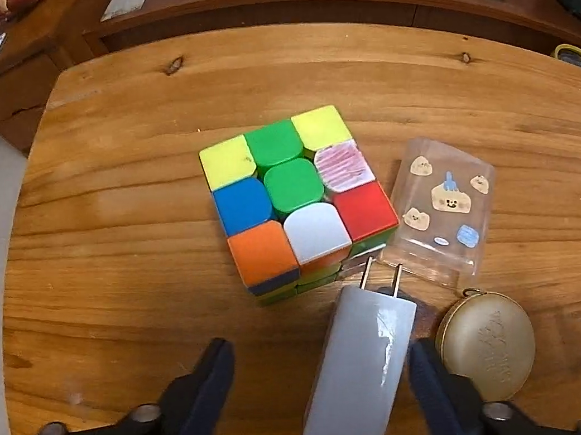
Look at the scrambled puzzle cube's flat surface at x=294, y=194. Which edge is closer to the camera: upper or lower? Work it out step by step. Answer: Normal (right, down, forward): x=-0.04, y=-0.35, z=-0.94
Result: the lower edge
